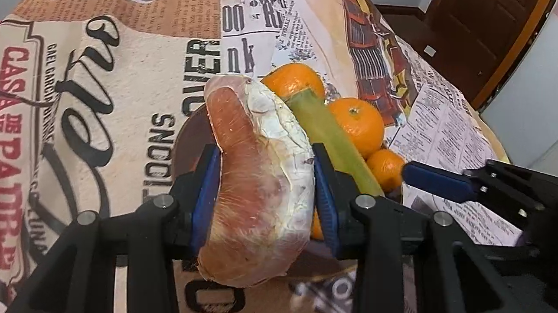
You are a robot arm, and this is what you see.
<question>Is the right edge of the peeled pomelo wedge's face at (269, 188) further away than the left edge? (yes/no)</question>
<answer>No.</answer>
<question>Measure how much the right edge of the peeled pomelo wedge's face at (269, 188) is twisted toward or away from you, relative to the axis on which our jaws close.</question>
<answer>Toward by 23 deg.</answer>
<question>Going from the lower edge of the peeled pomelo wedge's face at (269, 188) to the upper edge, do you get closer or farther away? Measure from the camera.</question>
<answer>Farther away.</answer>
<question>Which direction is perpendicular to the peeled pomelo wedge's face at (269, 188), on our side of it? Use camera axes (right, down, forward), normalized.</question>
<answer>(-0.34, -0.26, -0.90)</answer>
